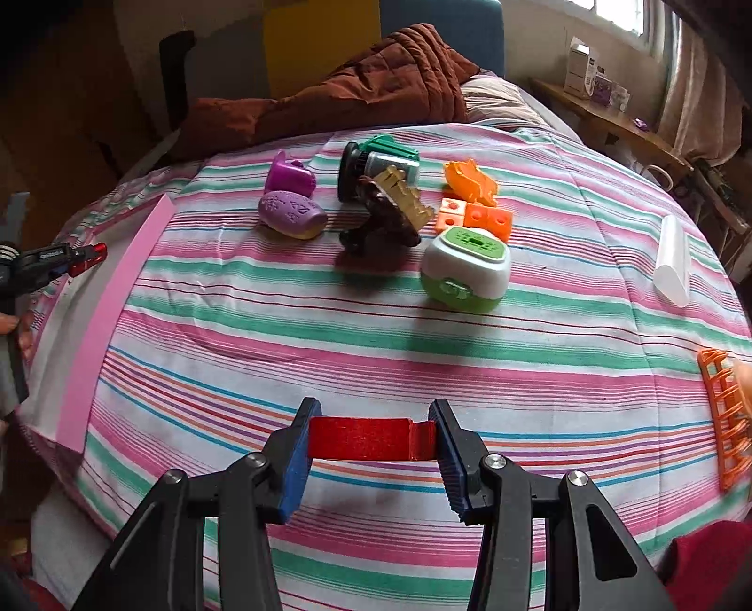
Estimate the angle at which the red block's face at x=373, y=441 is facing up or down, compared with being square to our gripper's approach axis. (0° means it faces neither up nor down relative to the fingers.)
35 degrees up
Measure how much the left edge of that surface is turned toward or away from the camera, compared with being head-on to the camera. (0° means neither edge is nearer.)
4 degrees away
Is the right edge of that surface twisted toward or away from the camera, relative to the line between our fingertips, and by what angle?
4 degrees toward
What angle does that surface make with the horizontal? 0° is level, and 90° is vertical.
12 degrees
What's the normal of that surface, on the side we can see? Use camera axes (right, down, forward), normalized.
x=-0.07, y=-0.41, z=-0.91
